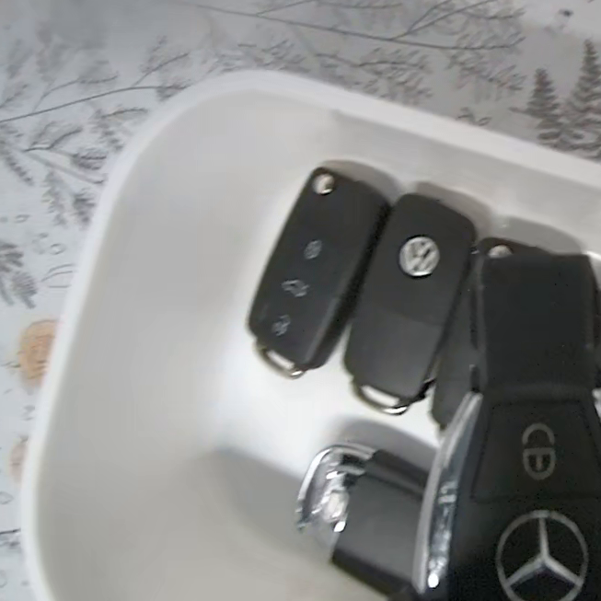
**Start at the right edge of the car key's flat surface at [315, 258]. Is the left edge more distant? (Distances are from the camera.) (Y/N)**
Y

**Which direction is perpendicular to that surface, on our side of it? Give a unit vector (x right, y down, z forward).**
[-0.54, -0.03, -0.84]

